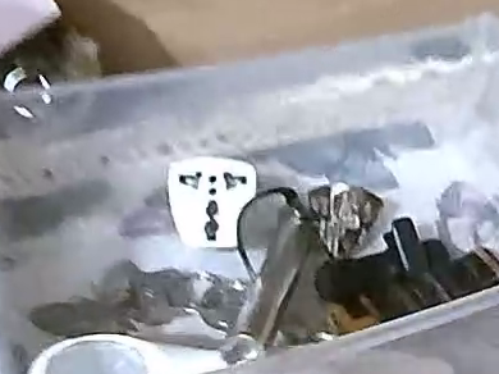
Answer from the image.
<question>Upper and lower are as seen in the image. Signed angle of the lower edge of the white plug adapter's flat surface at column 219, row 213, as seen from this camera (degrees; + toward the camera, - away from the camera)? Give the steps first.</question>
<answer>Normal (right, down, forward): [0.00, -0.03, -1.00]
Result: 0</answer>
